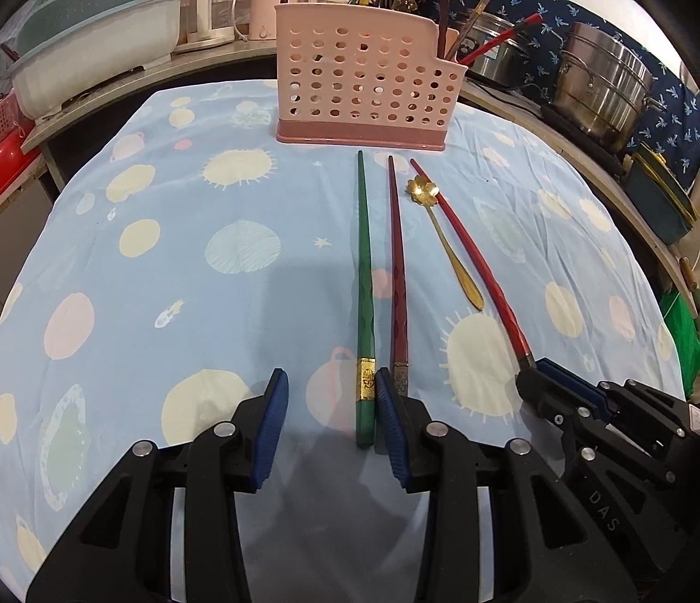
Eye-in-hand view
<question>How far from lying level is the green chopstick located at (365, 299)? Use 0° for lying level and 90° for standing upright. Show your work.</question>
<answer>Ends: lower (364, 447); upper (359, 150)
Axis, upper to lower (right, down, forward): (-0.02, 0.82, -0.57)
Up: (0.14, -0.54, -0.83)
Result: 1 degree</answer>
